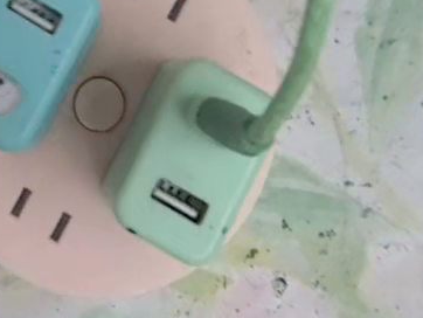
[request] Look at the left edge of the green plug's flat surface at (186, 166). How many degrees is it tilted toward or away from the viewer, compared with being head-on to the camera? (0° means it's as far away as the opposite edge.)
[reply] toward by 3°
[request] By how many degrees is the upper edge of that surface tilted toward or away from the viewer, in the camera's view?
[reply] toward by 7°
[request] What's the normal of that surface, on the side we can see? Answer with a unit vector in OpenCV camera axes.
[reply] (0.08, 0.12, -0.99)
